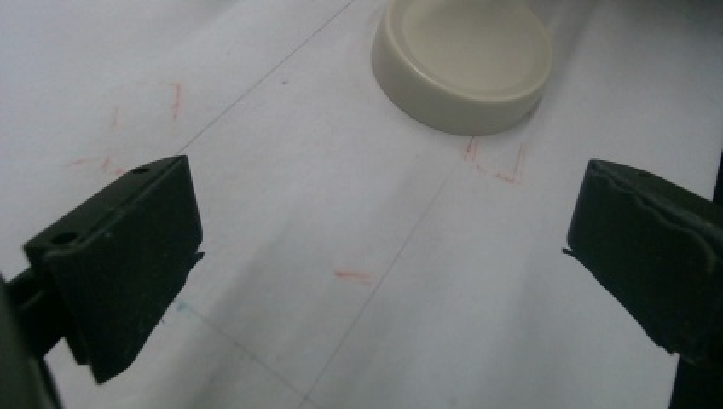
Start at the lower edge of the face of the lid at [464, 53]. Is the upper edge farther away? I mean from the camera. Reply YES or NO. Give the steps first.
Normal (right, down, forward): (0.15, -0.42, -0.90)
Result: YES

